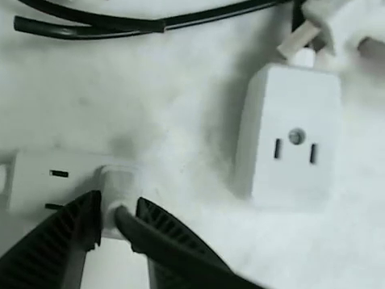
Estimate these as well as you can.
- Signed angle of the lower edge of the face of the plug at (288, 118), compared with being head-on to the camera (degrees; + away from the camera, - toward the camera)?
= 0
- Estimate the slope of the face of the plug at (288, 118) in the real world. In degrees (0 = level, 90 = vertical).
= 4 deg.
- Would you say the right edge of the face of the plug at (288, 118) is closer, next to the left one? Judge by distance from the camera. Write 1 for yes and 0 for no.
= 0
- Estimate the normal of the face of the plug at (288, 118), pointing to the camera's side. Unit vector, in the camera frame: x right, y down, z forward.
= (0.16, 0.06, -0.98)
